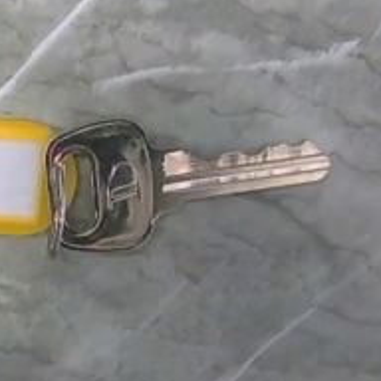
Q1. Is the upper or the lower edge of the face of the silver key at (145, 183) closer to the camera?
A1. the upper edge

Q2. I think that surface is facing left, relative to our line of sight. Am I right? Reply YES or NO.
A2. NO

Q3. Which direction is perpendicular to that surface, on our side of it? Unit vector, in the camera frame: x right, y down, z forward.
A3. x=0.24, y=0.17, z=-0.95

